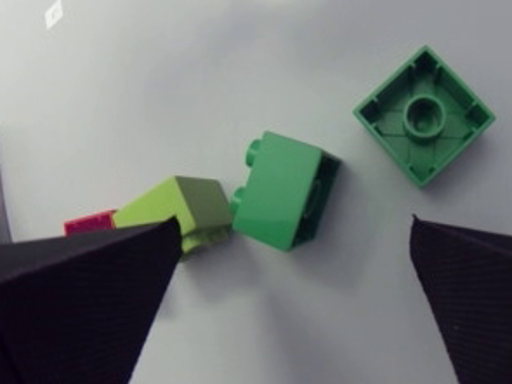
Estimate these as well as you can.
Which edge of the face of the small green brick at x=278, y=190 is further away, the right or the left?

Left

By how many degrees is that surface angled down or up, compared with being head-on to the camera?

1 degree up

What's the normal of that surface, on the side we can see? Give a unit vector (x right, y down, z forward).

x=-0.37, y=-0.01, z=-0.93

